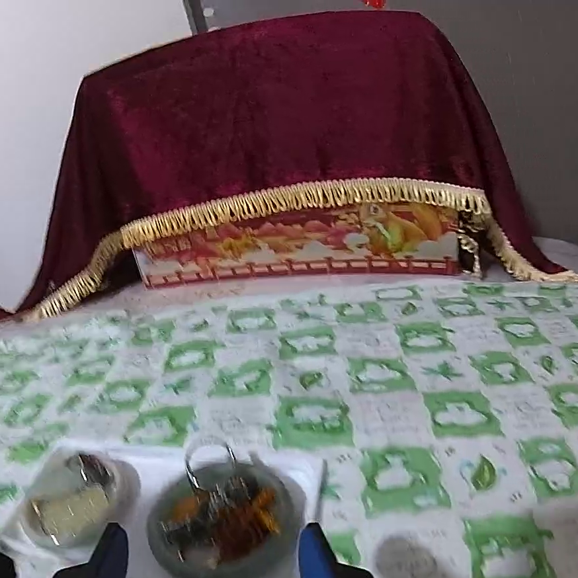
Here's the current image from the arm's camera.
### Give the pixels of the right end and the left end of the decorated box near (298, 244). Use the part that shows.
(459, 240) and (137, 268)

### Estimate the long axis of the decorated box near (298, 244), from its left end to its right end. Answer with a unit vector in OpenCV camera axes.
[0.98, -0.09, -0.19]

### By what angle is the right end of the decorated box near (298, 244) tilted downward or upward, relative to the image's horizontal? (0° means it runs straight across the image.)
5 degrees up

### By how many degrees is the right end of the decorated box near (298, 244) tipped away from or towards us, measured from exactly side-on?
10 degrees towards

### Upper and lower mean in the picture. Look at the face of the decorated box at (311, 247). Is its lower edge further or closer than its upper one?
further

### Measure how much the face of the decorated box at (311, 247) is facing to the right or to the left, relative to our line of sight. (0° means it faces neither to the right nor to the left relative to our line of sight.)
5 degrees left

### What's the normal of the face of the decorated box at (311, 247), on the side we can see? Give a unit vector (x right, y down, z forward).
[-0.14, 0.40, -0.90]

